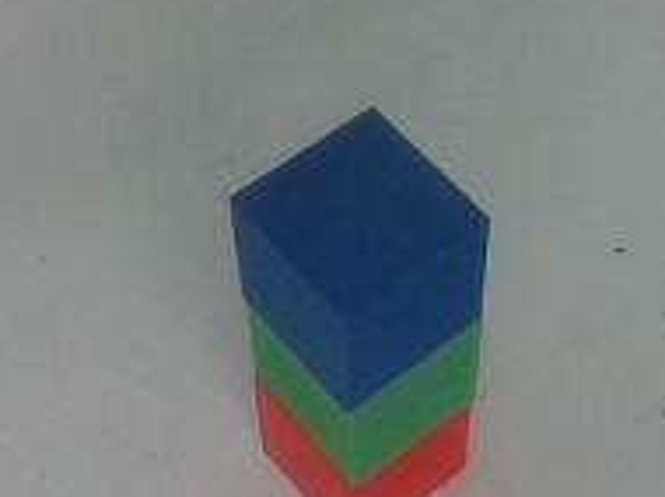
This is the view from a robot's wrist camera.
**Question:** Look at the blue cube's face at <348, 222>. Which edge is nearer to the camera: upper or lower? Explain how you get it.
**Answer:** Normal (right, down, forward): [0.01, -0.48, -0.88]
Result: lower

